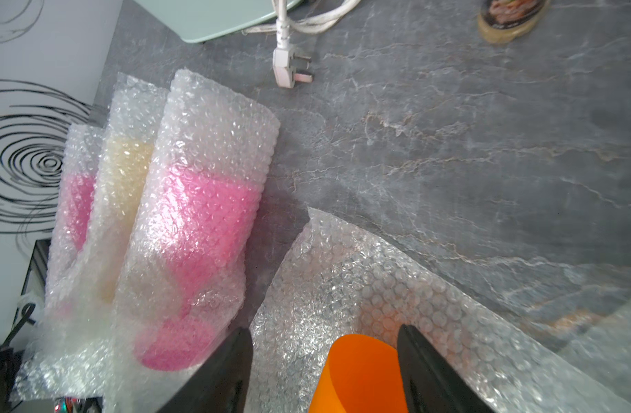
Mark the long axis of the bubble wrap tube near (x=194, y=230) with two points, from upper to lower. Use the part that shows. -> (x=224, y=85) and (x=158, y=410)
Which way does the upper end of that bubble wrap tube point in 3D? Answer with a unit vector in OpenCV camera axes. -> [0.29, -0.94, -0.19]
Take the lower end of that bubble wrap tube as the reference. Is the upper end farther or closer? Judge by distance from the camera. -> Closer.
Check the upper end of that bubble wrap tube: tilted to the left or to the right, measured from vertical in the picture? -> Right.
